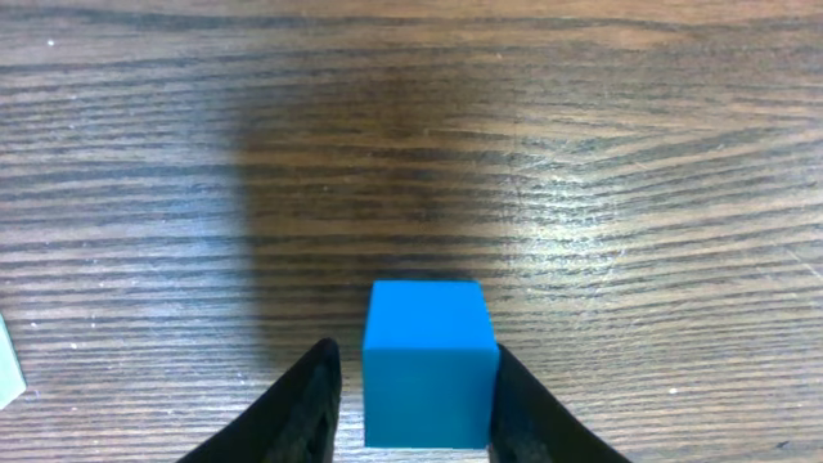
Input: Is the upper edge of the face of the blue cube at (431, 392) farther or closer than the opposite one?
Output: Closer
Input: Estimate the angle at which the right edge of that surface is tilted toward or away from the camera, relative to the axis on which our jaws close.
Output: 4° away from the camera
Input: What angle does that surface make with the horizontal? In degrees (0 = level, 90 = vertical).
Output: 5°
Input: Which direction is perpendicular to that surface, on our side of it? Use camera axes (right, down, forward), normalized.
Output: (-0.01, 0.26, -0.97)
